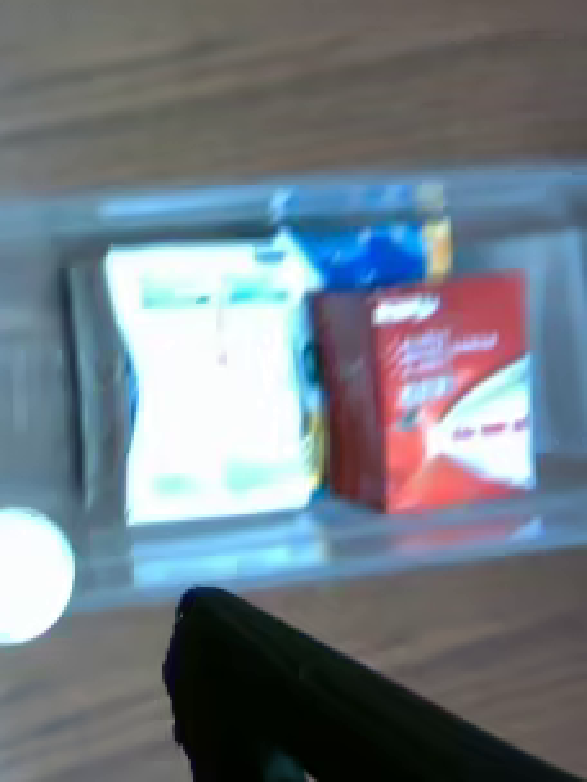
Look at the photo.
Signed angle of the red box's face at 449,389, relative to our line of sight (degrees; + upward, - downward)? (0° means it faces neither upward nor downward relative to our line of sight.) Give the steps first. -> Normal (right, down, forward): [0.69, 0.07, -0.72]
Result: -6
